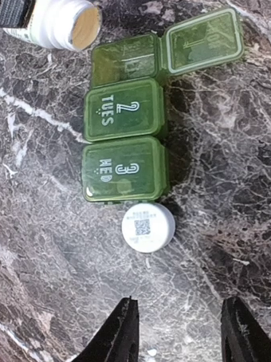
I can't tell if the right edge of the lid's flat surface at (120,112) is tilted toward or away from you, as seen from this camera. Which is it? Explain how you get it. Normal (right, down, forward): [-0.37, -0.05, -0.93]
Result: Toward
